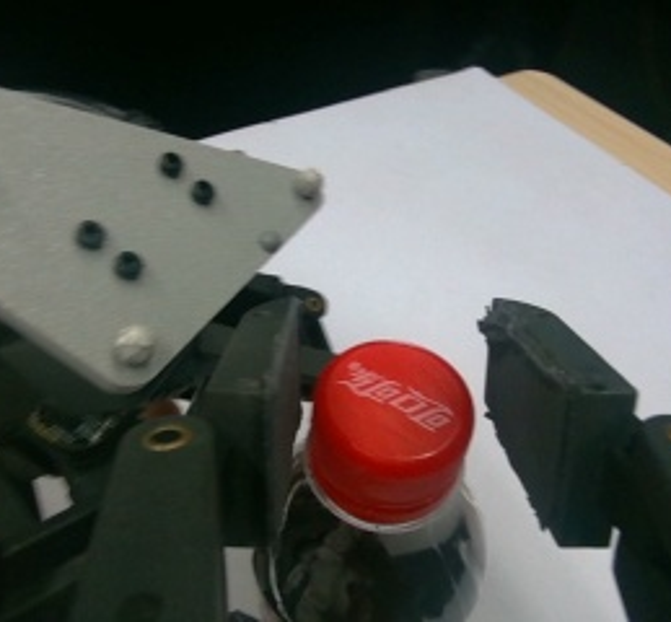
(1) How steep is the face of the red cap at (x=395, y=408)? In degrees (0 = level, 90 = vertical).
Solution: 4 deg
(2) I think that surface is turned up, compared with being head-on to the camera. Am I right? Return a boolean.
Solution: true
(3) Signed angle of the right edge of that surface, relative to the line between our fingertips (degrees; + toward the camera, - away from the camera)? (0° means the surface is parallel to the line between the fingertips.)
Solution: -4
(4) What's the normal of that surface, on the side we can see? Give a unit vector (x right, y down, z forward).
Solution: (0.06, -0.70, -0.71)
